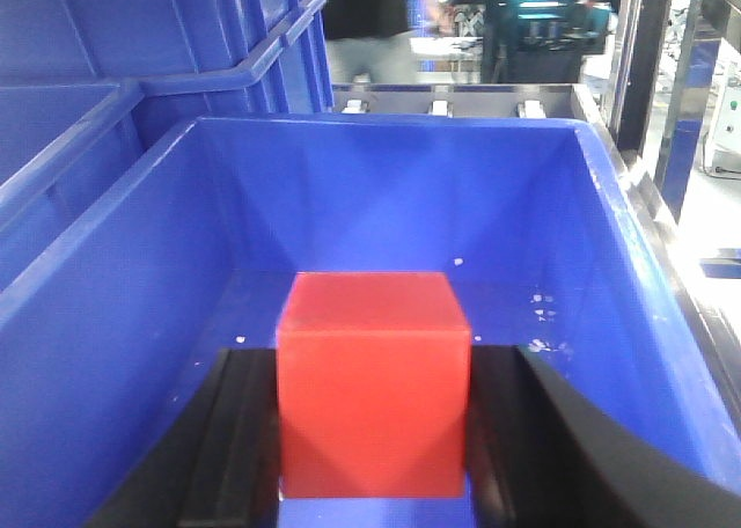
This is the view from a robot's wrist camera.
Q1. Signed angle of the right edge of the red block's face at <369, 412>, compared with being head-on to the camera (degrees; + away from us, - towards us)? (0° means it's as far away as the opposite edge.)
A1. 2

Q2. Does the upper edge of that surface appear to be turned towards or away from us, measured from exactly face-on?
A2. Towards.

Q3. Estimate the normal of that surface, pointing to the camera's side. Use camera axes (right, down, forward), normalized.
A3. x=0.02, y=0.33, z=-0.94

